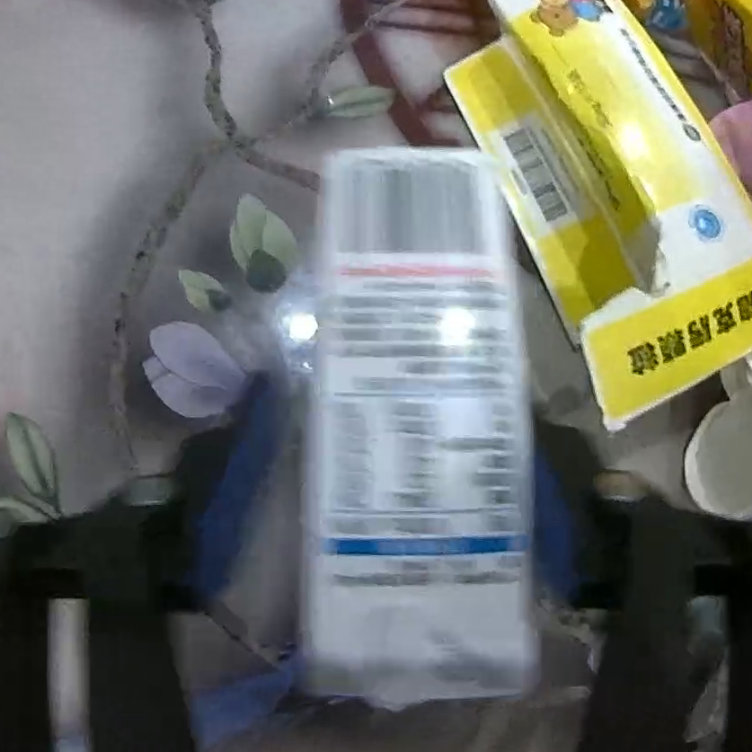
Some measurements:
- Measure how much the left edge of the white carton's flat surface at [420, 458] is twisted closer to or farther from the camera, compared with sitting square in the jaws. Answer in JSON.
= {"direction": "farther", "degrees": 2}
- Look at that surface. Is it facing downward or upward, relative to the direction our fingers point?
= up
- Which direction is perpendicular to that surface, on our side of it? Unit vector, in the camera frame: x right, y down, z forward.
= [-0.05, -0.23, -0.97]
